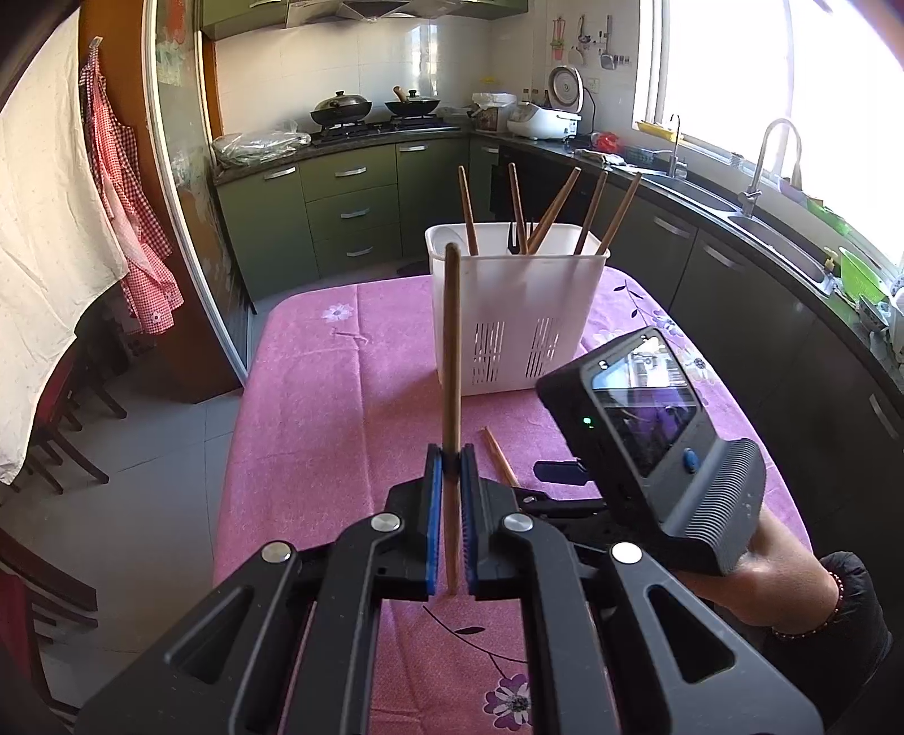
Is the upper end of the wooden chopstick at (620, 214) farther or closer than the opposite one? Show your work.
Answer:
Ends: upper (640, 172); lower (599, 255)
Axis, lower to upper (right, down, forward): (0.16, -0.57, -0.81)
Result: closer
